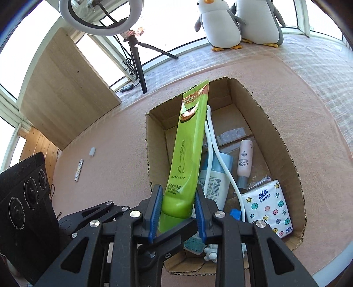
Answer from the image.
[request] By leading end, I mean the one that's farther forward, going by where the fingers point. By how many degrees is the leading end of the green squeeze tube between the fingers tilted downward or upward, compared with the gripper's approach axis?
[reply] up by 61 degrees
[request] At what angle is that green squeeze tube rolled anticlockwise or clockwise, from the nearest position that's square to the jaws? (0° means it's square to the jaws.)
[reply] clockwise by 12 degrees
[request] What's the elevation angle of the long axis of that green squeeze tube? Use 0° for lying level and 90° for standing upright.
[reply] 6 degrees
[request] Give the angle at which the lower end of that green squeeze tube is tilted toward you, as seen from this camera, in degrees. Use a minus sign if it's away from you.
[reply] 20
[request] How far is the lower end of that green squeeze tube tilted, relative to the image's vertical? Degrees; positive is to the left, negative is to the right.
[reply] 10
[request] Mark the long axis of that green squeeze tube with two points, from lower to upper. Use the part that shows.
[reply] (x=171, y=234) and (x=198, y=78)
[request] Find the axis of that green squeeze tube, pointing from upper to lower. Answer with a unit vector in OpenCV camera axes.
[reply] [-0.18, 0.93, -0.31]
